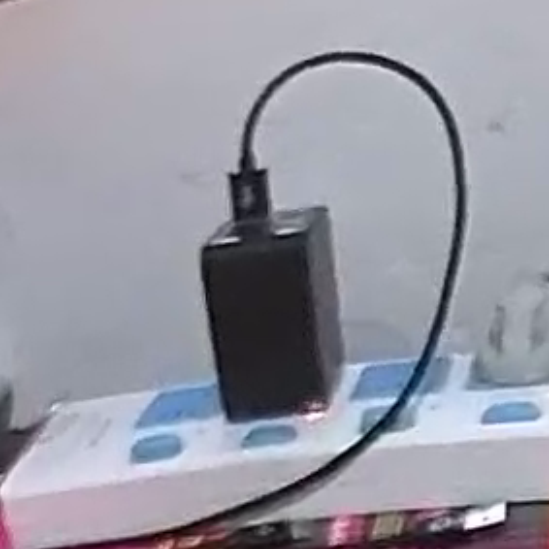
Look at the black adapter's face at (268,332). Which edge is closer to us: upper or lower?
The upper edge.
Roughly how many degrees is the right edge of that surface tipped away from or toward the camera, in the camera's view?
Toward the camera by 11°.
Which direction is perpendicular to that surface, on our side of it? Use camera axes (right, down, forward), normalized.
[-0.18, 0.32, -0.93]
